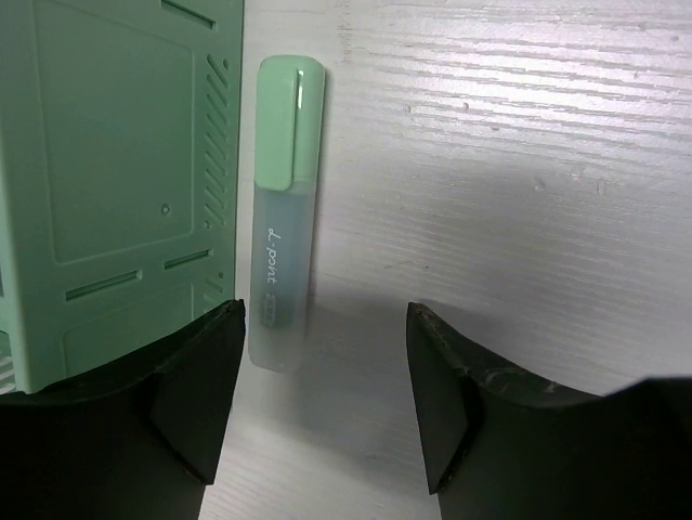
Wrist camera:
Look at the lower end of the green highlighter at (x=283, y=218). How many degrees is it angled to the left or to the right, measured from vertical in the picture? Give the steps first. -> Ends: lower (x=270, y=370); upper (x=297, y=56)
Result: 5 degrees to the left.
